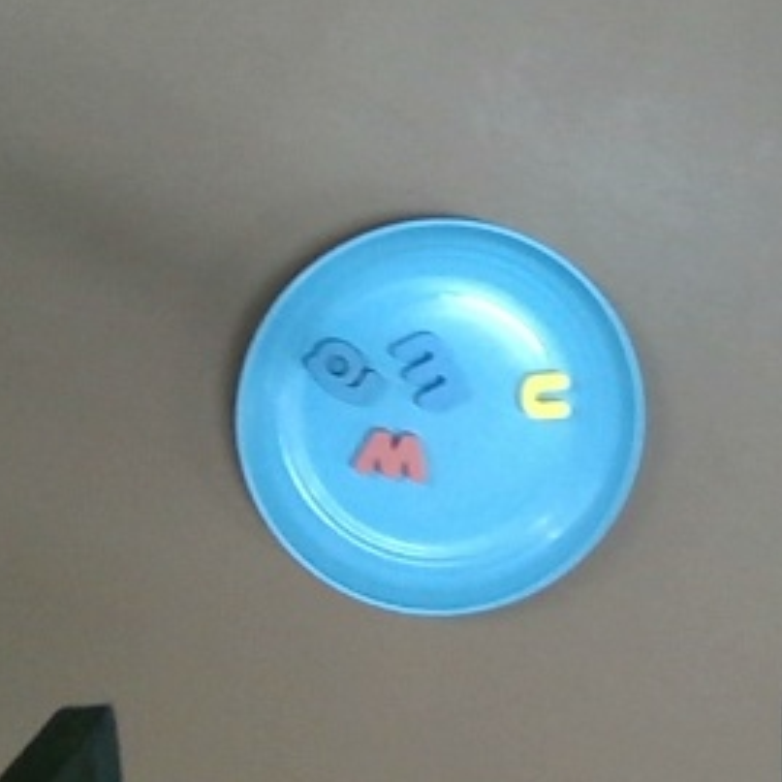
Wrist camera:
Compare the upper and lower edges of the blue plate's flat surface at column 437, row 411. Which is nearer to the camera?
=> Upper.
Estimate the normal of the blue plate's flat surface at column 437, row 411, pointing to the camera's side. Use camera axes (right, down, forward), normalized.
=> [-0.01, 0.20, -0.98]
